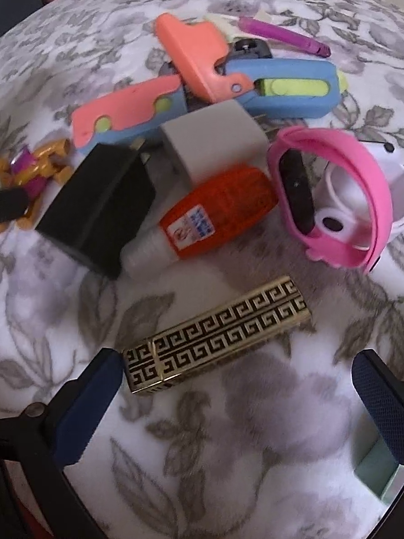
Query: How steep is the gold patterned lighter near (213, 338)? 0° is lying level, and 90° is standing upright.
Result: 1°
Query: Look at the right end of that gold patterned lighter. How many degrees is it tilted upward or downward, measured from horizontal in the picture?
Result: Up by 25°
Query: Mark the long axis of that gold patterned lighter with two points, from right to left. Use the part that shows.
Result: (302, 295) and (124, 377)
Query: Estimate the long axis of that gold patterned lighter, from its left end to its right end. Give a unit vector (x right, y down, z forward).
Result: (0.91, -0.42, -0.03)
